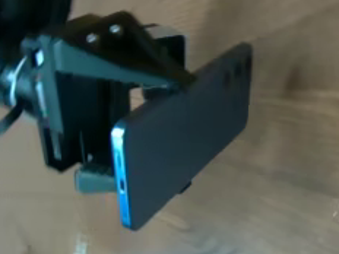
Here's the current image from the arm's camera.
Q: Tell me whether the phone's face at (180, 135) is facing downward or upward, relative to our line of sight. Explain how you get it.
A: Normal (right, down, forward): [0.80, 0.25, -0.54]
Result: Down
